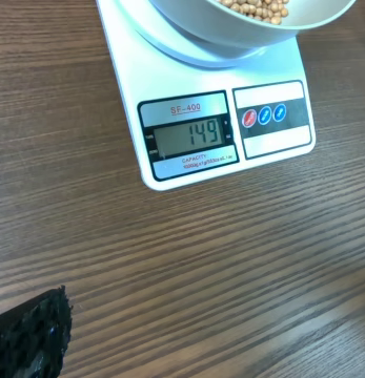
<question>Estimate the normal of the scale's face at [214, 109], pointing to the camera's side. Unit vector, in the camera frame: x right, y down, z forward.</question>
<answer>[0.29, 0.03, -0.96]</answer>
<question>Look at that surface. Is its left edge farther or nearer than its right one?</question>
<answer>Nearer</answer>
